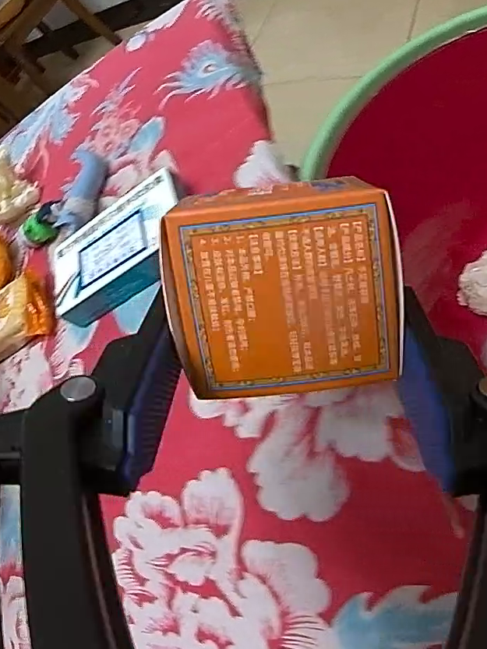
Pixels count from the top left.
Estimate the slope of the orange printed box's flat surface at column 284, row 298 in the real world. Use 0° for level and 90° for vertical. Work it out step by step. Normal (right, down, forward): [-0.10, 0.29, -0.95]
Up: [-0.50, -0.33, -0.80]
Result: 45 degrees
